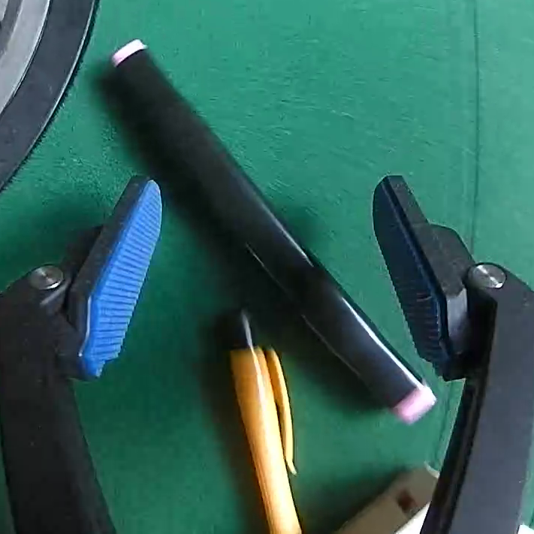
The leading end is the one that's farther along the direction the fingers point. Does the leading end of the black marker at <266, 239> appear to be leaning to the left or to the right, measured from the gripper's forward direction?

To the left

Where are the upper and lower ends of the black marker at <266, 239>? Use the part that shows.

<119, 49> and <426, 411>

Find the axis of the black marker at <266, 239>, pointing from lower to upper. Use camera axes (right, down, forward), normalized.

x=-0.63, y=-0.77, z=0.06

